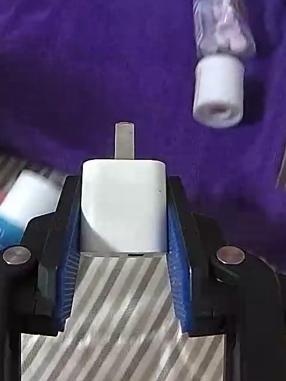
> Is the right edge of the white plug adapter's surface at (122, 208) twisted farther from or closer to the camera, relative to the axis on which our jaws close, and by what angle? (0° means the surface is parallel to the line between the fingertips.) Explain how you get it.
Normal (right, down, forward): (0.02, -0.18, -0.98)
Line between the fingertips: (1.00, -0.01, 0.06)
Result: Closer by 2 degrees
